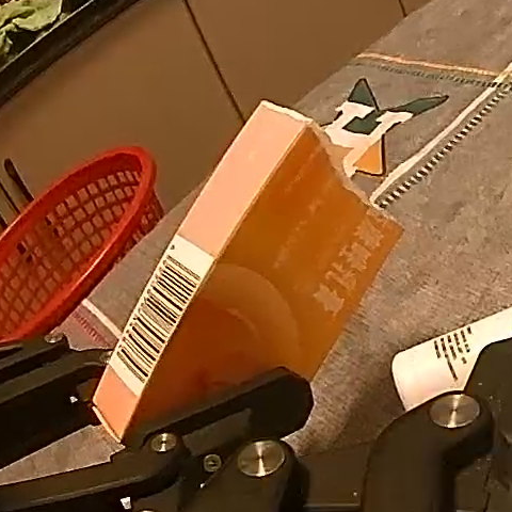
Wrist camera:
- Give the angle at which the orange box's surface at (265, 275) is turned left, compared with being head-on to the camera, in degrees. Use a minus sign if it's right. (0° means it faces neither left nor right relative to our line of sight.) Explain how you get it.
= Normal (right, down, forward): x=0.40, y=0.21, z=-0.89
Result: -25
